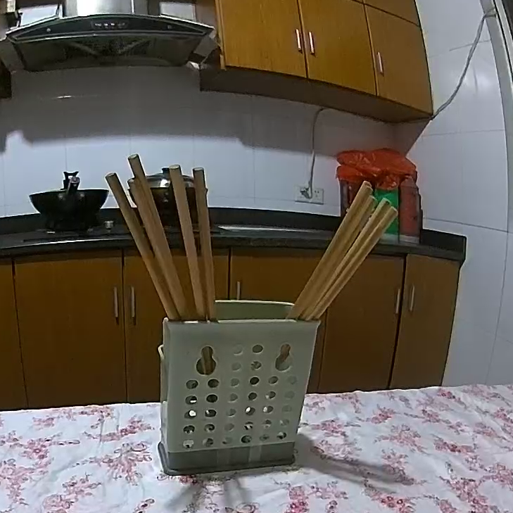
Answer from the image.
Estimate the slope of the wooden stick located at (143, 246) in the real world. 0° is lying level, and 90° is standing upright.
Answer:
63 degrees
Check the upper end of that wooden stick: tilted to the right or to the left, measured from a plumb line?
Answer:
left
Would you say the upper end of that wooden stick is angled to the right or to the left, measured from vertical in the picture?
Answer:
left
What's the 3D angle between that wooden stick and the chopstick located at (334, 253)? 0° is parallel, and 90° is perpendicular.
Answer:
43 degrees
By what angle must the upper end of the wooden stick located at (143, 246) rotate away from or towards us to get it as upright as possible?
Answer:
turn it 19 degrees away from us
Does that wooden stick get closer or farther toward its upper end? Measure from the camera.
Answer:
closer
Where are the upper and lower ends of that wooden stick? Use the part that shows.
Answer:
(110, 173) and (174, 321)
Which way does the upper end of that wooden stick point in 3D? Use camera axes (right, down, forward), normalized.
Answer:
(-0.21, -0.86, -0.47)
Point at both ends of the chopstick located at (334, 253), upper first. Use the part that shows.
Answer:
(374, 186) and (293, 320)
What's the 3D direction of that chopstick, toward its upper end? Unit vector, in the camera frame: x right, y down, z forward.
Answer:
(0.48, -0.85, -0.23)
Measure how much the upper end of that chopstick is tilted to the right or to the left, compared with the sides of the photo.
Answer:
31 degrees right
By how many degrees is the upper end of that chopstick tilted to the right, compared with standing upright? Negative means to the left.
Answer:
27
